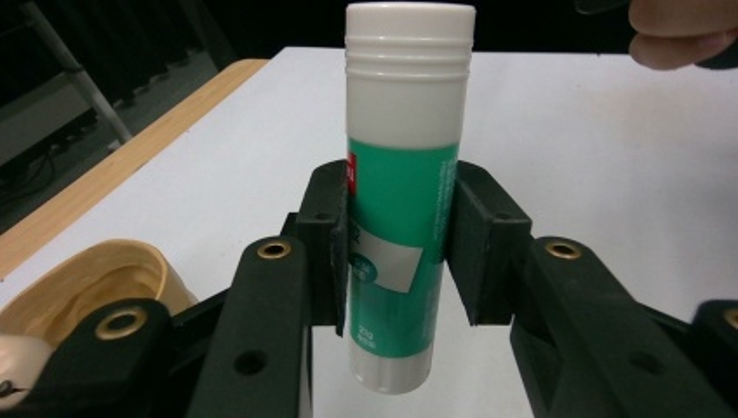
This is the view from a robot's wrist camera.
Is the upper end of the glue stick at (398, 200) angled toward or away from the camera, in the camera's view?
Toward the camera.

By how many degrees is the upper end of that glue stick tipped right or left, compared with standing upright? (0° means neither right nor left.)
Right by 11 deg.

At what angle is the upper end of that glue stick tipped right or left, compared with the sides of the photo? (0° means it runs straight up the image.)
Right by 2 deg.

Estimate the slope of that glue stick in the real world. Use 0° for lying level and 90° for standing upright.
64 deg.

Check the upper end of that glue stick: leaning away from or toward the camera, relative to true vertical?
Away from the camera.

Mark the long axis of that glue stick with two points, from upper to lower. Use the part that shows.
(404, 2) and (391, 393)

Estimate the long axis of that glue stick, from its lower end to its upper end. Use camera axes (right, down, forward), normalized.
(0.00, -0.93, -0.36)

